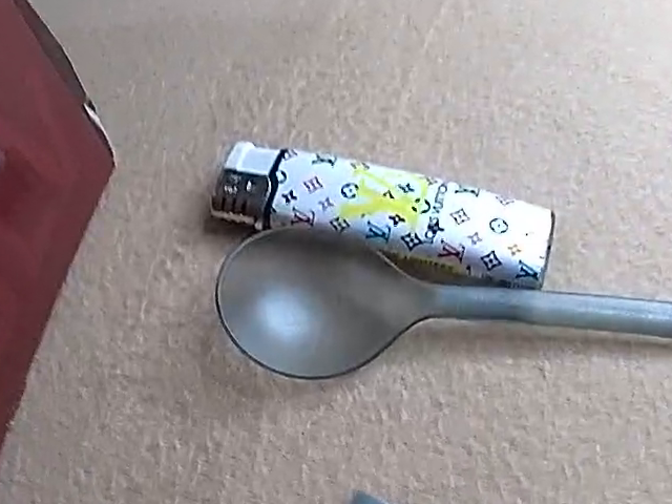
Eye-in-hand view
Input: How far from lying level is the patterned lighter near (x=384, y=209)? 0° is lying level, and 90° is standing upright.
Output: 1 degree
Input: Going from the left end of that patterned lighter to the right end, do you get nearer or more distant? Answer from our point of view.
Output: nearer
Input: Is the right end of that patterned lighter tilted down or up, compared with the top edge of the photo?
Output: down
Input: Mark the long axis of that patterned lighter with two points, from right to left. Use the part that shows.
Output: (x=548, y=262) and (x=217, y=168)
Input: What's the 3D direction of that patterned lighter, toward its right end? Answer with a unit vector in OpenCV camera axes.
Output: x=0.93, y=0.27, z=-0.25
